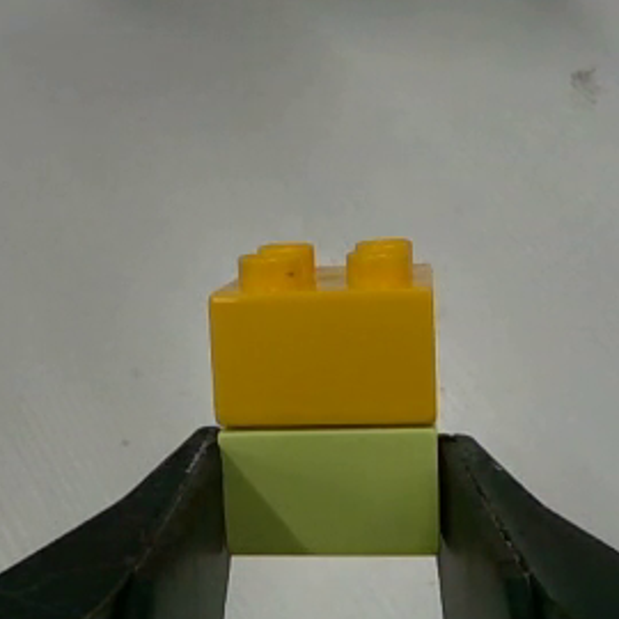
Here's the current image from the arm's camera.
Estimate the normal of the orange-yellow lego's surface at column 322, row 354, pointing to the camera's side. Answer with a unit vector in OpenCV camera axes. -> (-0.10, 0.16, -0.98)
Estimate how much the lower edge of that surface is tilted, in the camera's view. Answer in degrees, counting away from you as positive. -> 12
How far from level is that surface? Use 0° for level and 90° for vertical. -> 38°
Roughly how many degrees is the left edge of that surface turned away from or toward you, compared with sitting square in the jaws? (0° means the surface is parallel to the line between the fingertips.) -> away by 4°
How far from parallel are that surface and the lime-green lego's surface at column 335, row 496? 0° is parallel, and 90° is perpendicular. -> 2°
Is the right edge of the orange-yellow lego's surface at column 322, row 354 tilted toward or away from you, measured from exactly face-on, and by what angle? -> toward by 5°
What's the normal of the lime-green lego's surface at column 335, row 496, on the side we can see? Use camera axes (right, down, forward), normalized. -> (-0.08, 0.20, -0.98)
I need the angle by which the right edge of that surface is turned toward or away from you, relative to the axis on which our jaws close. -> toward by 2°
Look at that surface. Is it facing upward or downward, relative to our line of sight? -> down
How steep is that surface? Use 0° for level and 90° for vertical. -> 40°
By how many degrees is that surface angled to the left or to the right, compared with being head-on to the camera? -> left by 3°
